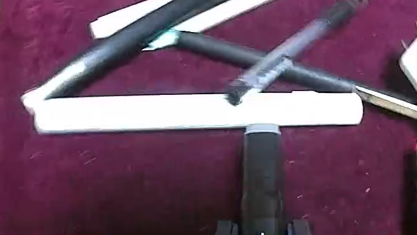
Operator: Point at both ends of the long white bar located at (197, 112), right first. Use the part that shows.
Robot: (362, 108) and (34, 118)
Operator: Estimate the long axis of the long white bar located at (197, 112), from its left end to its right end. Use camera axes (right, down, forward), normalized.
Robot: (1.00, -0.03, 0.00)
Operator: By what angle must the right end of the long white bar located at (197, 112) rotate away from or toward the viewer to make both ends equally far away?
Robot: turn it 2° away from the viewer
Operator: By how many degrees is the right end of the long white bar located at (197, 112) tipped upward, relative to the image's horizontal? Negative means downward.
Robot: 2
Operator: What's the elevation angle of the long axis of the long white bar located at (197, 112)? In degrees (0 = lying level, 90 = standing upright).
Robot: 1°
